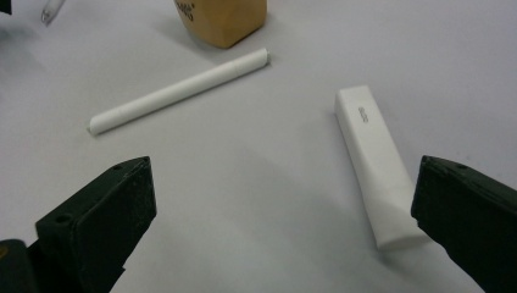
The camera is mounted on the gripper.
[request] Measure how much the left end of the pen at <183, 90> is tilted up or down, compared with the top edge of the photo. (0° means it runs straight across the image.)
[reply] 22° down
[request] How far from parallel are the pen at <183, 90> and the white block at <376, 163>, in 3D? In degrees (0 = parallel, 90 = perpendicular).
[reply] 71°
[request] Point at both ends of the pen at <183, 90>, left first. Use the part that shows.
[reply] <87, 129> and <269, 55>
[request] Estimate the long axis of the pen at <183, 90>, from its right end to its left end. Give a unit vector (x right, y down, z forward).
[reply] [-0.92, 0.39, -0.05]
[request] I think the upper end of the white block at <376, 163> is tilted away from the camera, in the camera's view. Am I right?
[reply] yes
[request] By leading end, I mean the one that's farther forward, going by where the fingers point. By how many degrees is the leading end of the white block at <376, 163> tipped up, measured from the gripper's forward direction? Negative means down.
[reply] 40
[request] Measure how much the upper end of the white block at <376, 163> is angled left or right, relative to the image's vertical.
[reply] 17° left
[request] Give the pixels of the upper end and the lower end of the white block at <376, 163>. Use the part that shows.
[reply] <352, 85> and <401, 249>
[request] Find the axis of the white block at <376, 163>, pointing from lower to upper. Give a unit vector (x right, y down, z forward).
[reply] [-0.02, -0.84, 0.54]
